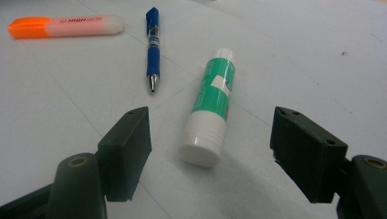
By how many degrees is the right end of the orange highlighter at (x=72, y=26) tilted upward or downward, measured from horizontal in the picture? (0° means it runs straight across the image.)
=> upward by 2 deg
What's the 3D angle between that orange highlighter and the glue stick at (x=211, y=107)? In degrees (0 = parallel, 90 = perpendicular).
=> 72 deg
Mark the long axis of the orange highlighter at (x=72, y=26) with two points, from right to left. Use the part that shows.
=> (x=124, y=24) and (x=7, y=29)
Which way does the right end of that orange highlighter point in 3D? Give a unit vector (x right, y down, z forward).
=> [1.00, -0.06, 0.05]
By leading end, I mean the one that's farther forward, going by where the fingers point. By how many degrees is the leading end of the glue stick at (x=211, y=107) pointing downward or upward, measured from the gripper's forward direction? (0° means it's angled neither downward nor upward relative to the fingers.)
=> upward by 34 deg
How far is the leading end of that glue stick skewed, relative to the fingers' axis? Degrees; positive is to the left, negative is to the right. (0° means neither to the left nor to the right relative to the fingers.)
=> -17
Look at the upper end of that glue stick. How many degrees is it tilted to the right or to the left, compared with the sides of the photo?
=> to the right by 14 deg
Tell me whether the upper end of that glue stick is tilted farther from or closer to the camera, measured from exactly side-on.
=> farther from the camera
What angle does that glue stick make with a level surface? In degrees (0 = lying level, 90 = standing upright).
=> 0 deg
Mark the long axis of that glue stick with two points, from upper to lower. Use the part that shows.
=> (x=226, y=48) and (x=197, y=165)
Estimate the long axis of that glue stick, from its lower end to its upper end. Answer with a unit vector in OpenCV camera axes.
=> [0.24, -0.76, 0.61]
